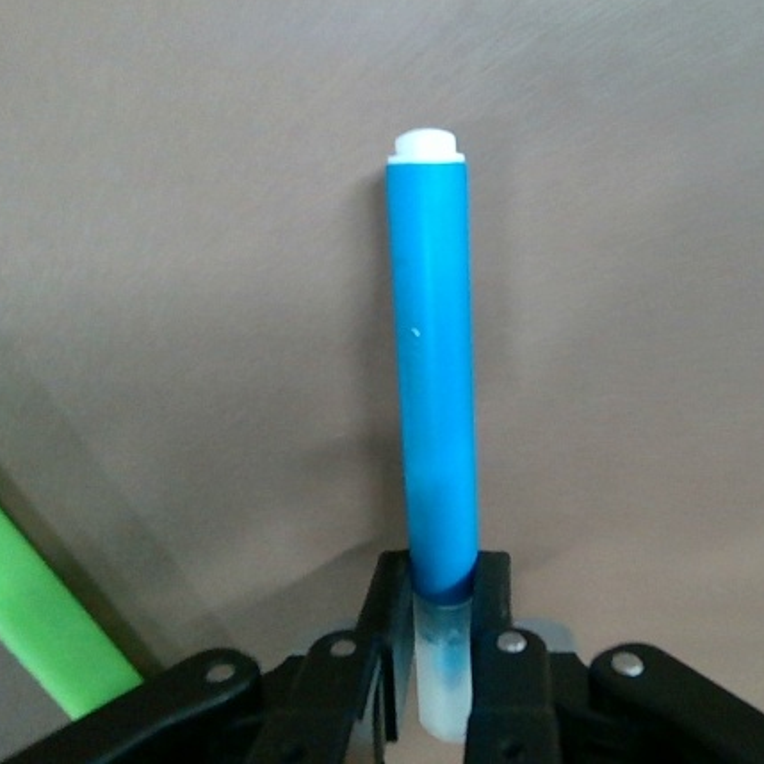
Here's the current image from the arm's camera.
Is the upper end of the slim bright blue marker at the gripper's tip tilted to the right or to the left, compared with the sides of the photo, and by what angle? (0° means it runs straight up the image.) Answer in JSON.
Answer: {"direction": "left", "degrees": 3}
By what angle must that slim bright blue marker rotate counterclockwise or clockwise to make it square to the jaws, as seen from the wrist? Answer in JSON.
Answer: {"turn": "CW", "degrees": 1}
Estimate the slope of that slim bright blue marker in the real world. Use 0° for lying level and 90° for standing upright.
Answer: 1°
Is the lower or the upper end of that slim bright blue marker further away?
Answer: The lower end
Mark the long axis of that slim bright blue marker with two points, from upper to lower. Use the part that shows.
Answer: column 422, row 129 and column 451, row 740
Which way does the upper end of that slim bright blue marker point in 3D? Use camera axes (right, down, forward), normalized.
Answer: x=-0.06, y=-0.96, z=-0.27
